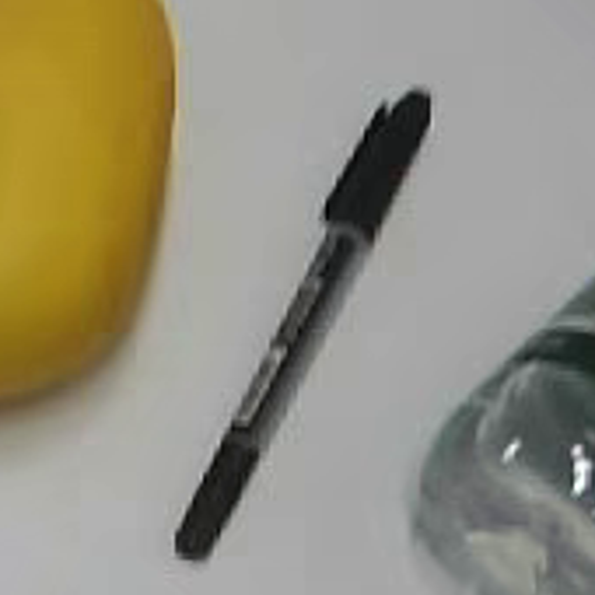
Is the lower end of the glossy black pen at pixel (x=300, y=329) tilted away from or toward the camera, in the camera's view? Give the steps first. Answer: Ends: lower (x=187, y=560); upper (x=418, y=89)
Axis, upper to lower (right, down, forward): (-0.37, 0.76, -0.54)
Result: toward the camera
